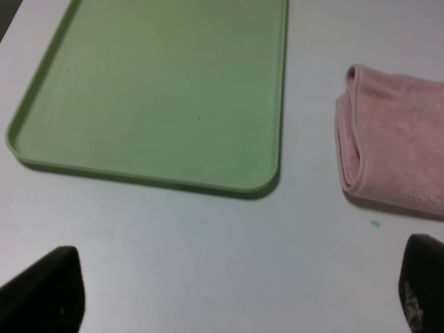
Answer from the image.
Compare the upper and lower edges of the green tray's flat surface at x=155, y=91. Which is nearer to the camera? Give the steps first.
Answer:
Normal (right, down, forward): x=0.06, y=-0.54, z=-0.84
Result: Lower.
